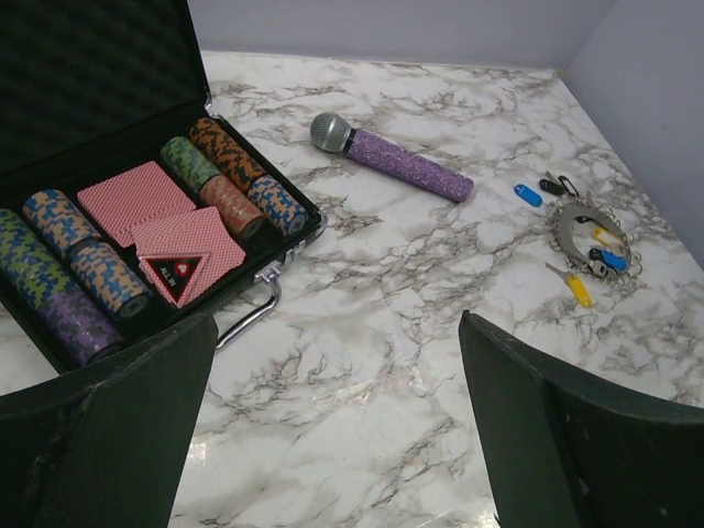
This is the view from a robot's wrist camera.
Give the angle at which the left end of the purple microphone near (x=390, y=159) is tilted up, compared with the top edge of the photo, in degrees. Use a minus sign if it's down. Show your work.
Ends: left (x=311, y=126); right (x=469, y=192)
Result: 23
